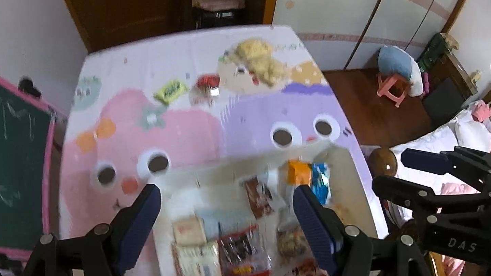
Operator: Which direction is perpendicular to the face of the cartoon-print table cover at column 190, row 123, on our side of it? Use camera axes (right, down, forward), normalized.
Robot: x=0.10, y=-0.45, z=-0.89
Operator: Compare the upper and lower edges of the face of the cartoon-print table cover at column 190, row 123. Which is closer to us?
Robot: the lower edge
